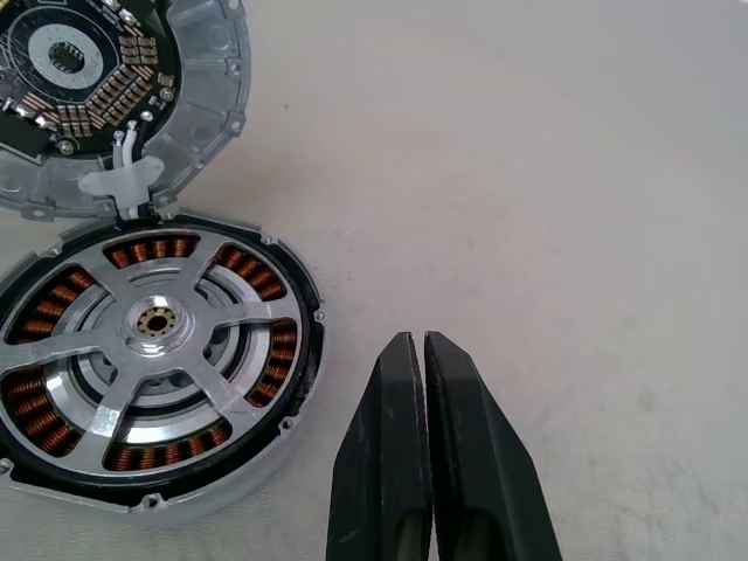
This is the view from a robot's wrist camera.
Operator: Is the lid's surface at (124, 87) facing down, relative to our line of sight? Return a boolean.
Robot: True
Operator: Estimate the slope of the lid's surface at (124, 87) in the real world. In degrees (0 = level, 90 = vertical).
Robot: 74°.
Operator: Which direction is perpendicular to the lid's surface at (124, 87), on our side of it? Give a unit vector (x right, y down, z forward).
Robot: [0.42, 0.58, -0.69]
